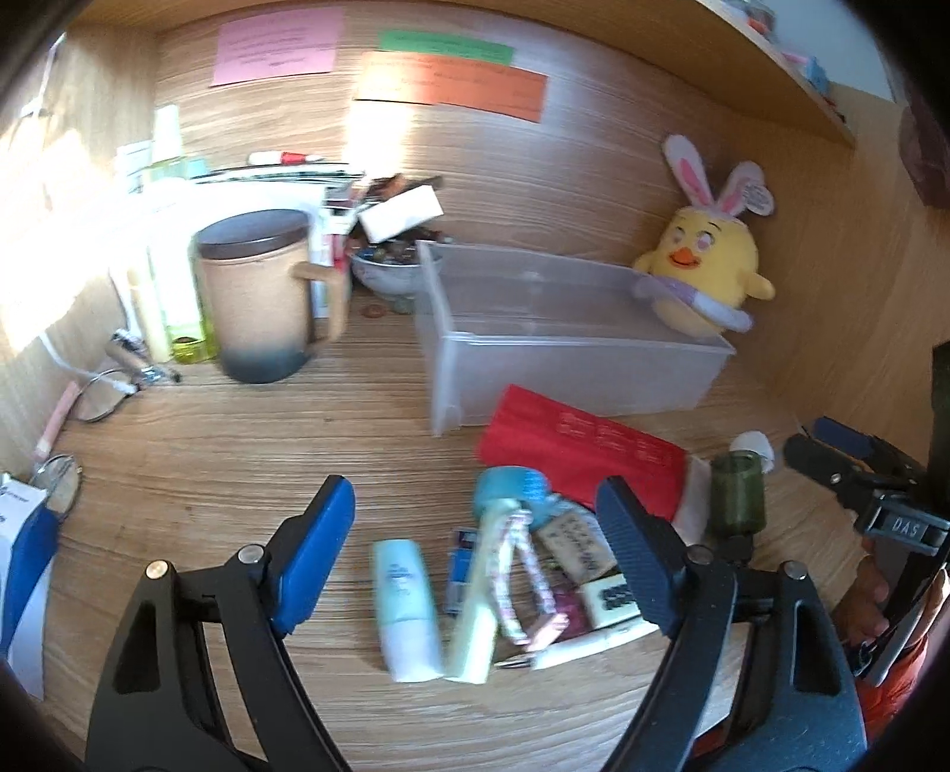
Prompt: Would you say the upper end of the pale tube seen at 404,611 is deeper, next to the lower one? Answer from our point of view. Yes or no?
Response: yes

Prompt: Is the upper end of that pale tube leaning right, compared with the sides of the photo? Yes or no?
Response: no

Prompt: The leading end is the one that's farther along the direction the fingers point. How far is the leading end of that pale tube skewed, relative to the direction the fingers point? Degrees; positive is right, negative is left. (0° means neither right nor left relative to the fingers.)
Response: -13

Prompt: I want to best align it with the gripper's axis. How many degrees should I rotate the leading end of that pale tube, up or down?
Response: turn it 25° down

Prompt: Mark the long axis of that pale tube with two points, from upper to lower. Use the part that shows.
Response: 395,539 and 416,682

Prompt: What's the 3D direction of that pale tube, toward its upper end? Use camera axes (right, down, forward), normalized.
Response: (-0.21, -0.64, 0.74)

